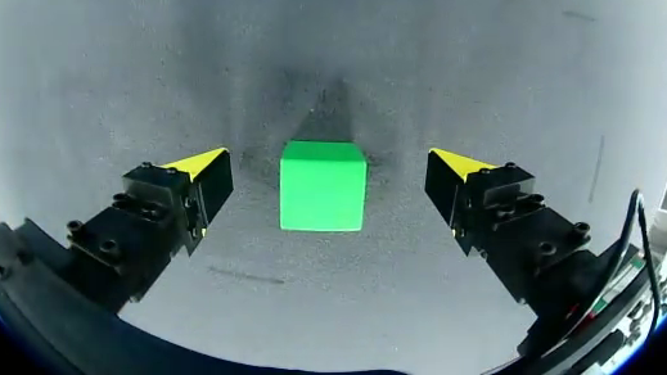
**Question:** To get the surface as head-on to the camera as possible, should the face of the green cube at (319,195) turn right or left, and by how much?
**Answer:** 0°.

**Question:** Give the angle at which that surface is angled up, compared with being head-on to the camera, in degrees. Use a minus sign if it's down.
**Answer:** -24

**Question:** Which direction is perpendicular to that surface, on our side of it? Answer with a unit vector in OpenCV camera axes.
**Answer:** (0.05, 0.37, -0.93)

